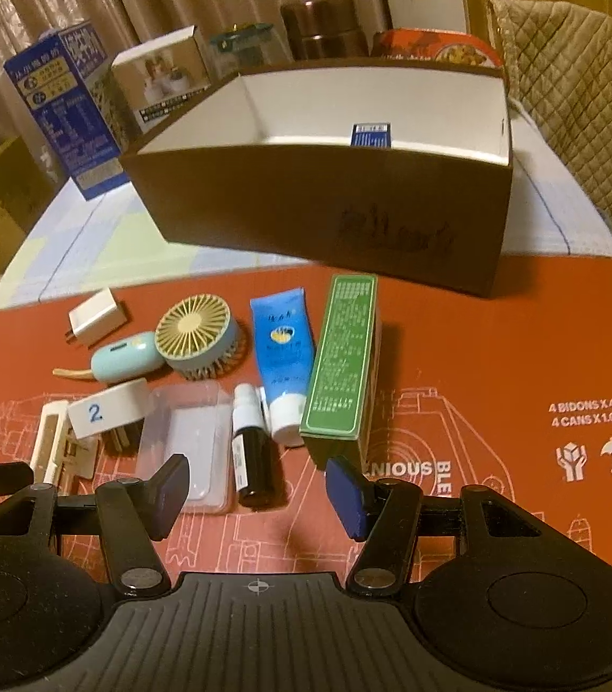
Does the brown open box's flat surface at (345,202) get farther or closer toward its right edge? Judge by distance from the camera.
Closer
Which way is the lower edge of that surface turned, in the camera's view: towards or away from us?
Away
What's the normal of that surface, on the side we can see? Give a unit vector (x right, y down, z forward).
(-0.39, 0.80, -0.46)
